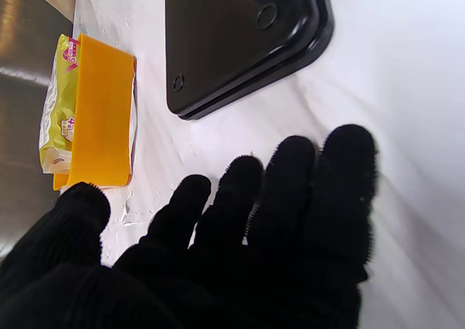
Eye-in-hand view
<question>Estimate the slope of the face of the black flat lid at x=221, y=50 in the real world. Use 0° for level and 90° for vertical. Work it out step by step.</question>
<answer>Normal (right, down, forward): x=-0.67, y=-0.07, z=-0.74
Up: x=-0.65, y=-0.12, z=-0.75
Result: 3 deg</answer>
